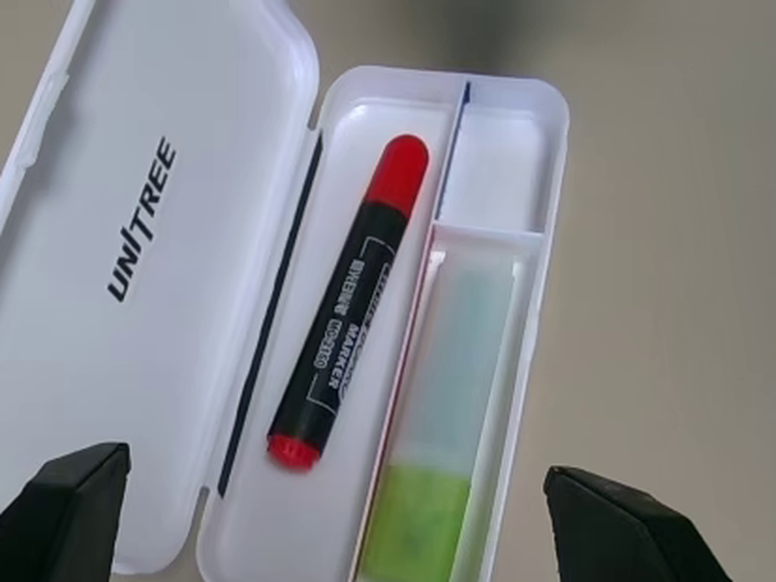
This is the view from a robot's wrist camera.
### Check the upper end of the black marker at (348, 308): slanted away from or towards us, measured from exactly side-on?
away from us

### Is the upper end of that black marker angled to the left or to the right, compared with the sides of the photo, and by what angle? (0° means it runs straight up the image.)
22 degrees to the right

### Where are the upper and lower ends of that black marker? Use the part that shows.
(416, 137) and (285, 466)

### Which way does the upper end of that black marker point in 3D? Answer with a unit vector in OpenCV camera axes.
[0.31, -0.81, 0.49]

